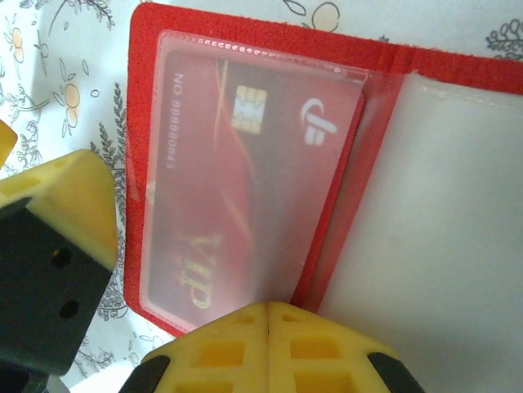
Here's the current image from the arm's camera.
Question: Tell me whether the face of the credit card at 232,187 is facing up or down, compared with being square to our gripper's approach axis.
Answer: Up

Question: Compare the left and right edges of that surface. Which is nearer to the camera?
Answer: Right

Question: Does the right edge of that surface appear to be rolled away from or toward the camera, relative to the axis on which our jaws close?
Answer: Toward

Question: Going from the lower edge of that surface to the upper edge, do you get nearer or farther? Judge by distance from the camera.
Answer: Nearer

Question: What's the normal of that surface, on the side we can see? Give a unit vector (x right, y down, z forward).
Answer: [-0.49, 0.20, -0.85]

